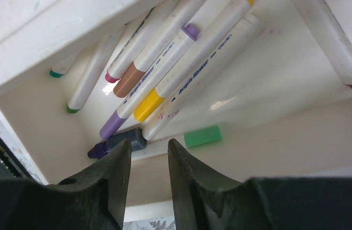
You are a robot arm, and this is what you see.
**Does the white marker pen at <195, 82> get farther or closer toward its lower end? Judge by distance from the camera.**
Farther.

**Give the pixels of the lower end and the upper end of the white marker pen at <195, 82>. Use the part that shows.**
<142, 136> and <257, 18>

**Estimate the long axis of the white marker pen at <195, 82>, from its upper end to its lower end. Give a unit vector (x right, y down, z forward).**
(-0.67, 0.68, 0.30)

